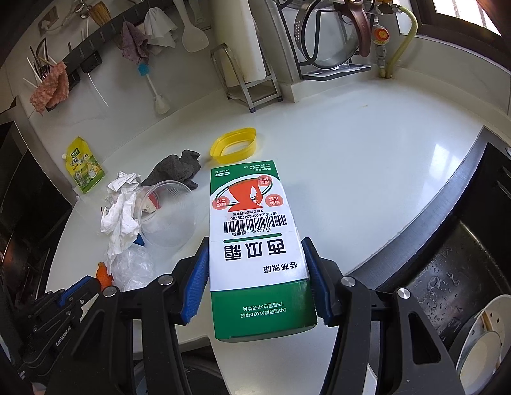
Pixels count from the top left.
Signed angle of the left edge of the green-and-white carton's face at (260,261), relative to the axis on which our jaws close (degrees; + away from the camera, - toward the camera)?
3

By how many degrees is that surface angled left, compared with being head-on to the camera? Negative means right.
2

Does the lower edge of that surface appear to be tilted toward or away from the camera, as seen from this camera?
Toward.

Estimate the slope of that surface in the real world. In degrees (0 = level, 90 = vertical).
16 degrees.

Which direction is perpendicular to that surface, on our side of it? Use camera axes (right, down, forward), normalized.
[-0.05, -0.66, -0.75]

